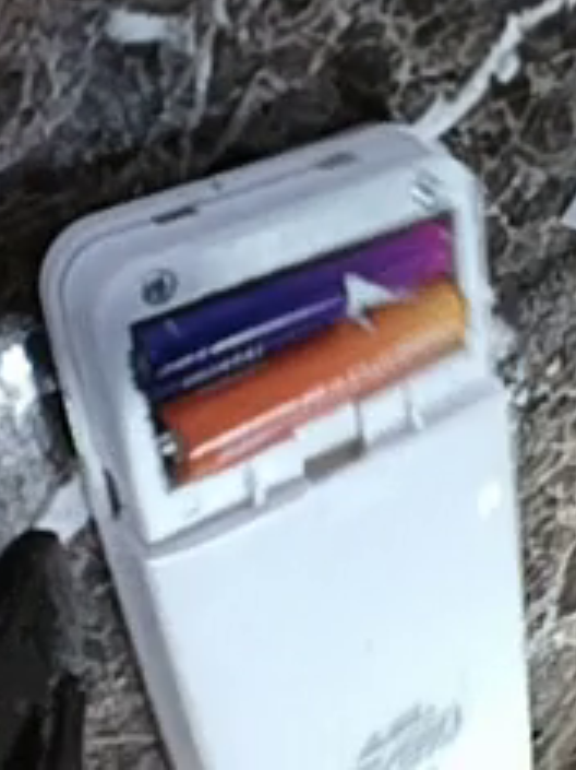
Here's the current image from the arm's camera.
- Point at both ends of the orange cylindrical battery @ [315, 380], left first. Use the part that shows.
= [162, 452] and [465, 303]
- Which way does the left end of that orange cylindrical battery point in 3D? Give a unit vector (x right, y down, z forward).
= (-0.83, 0.41, -0.37)
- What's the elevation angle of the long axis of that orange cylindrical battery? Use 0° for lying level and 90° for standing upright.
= 3°
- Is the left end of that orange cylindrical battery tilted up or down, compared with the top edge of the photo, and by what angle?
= 26° down
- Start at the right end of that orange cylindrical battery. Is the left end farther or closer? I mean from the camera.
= closer
